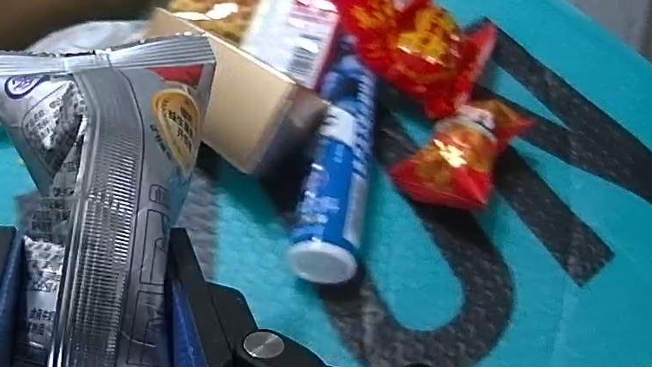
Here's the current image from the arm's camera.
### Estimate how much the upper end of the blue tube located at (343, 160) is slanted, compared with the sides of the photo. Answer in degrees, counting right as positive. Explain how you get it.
Ends: upper (357, 33); lower (318, 286)
Result: 9

